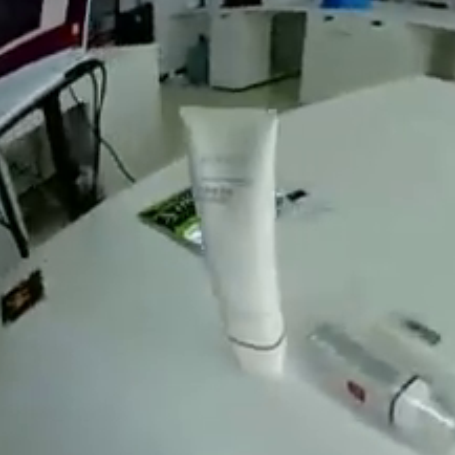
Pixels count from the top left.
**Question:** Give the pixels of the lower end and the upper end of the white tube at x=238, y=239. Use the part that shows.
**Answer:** x=263, y=378 and x=231, y=99

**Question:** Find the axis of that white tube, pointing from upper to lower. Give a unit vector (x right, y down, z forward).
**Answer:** (0.14, 0.88, 0.45)

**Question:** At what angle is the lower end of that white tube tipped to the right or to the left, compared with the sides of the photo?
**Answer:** 7 degrees right.

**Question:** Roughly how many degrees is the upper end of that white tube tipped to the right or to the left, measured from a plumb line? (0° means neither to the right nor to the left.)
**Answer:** 2 degrees right.

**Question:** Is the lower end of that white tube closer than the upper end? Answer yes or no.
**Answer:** No.

